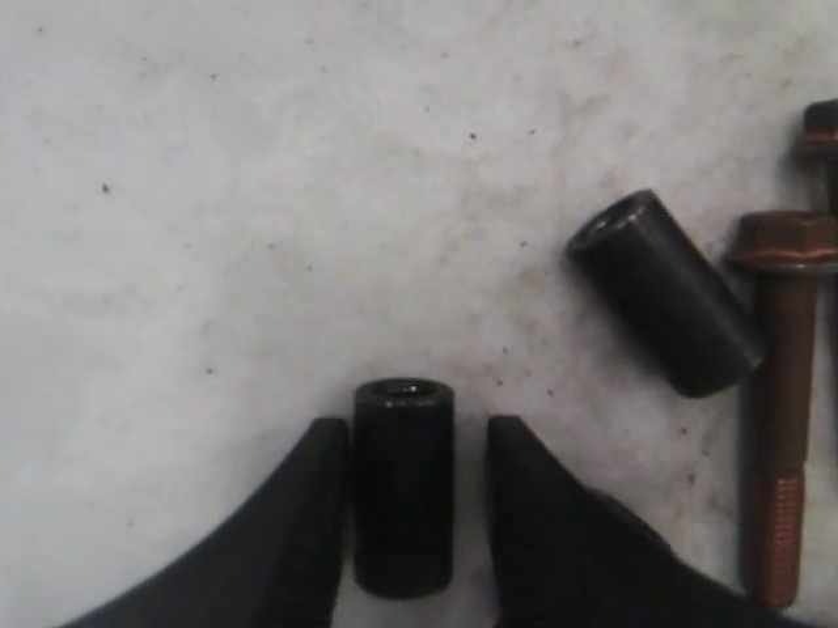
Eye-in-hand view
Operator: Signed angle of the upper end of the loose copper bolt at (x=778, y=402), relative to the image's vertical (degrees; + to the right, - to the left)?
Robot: 5
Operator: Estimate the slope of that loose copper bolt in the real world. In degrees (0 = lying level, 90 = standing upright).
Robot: 6°
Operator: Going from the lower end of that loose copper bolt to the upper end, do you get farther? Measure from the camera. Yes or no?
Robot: No
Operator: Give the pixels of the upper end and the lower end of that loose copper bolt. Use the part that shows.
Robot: (x=793, y=211) and (x=761, y=605)
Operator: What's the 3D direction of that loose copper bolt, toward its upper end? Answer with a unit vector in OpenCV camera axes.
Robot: (-0.04, -0.97, -0.26)
